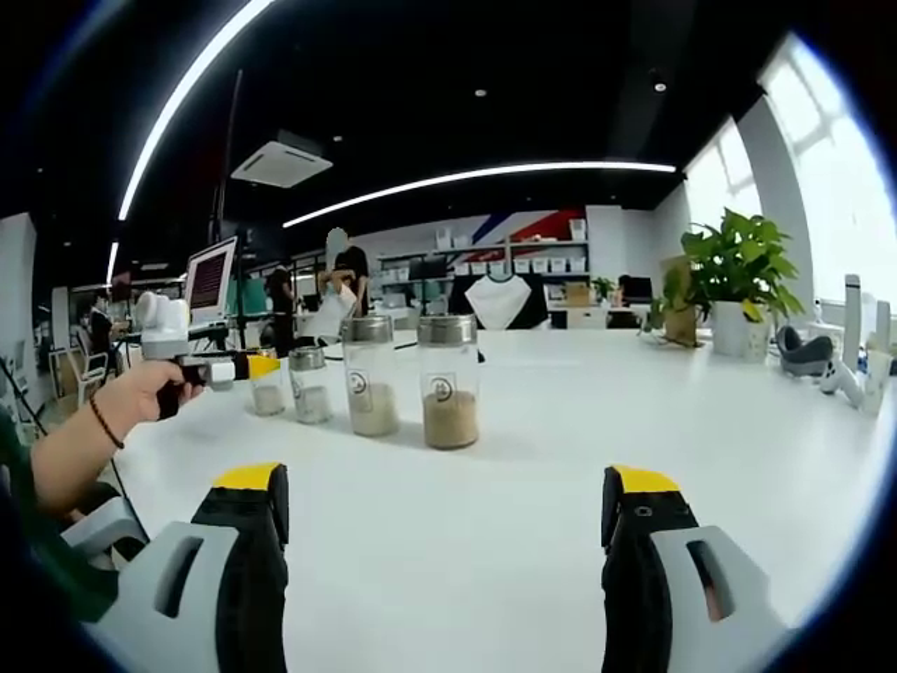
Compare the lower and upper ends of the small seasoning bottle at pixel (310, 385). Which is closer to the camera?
the upper end
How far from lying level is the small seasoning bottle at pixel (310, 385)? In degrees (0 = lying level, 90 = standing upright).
89°
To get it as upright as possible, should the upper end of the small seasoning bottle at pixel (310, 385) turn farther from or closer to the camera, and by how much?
0°
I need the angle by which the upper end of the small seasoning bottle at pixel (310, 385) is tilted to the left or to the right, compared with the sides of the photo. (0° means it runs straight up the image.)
9° to the left
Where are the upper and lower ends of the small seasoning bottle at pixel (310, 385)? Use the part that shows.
(304, 346) and (317, 423)
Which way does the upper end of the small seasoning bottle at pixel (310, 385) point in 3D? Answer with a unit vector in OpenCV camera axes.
(-0.05, -0.99, -0.13)
